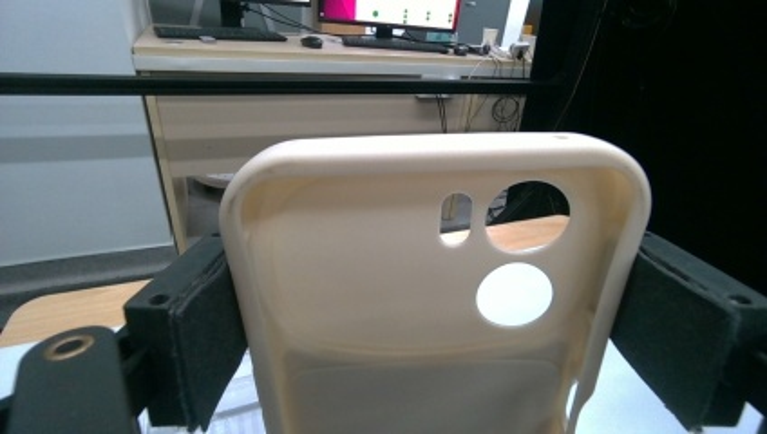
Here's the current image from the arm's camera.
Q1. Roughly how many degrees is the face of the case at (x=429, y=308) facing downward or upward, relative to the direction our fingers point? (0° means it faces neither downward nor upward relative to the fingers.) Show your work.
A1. Normal (right, down, forward): [0.04, 0.38, -0.92]
Fingers: [0.00, -0.30, 0.95]
Result: downward by 5 degrees

